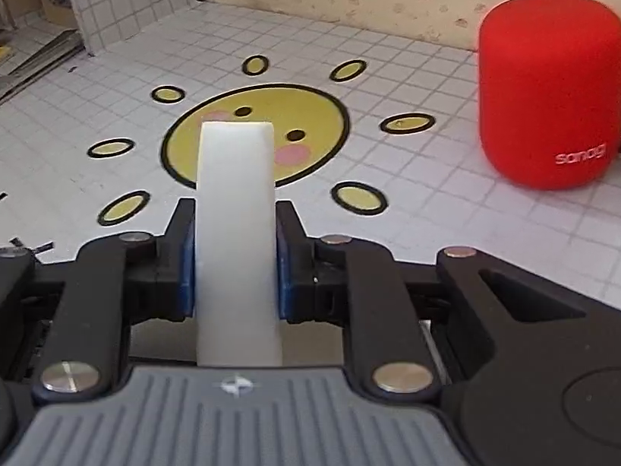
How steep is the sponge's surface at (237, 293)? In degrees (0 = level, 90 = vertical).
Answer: 43 degrees
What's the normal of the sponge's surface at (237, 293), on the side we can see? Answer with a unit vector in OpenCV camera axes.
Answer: [0.07, -0.08, -0.99]
